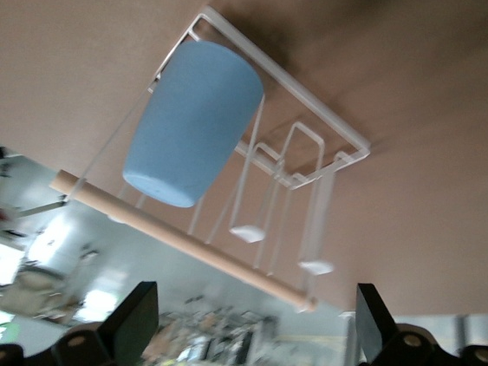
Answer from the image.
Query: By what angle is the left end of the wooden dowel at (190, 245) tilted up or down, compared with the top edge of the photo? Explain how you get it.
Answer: Ends: left (53, 177); right (316, 307)
Result: up by 26°
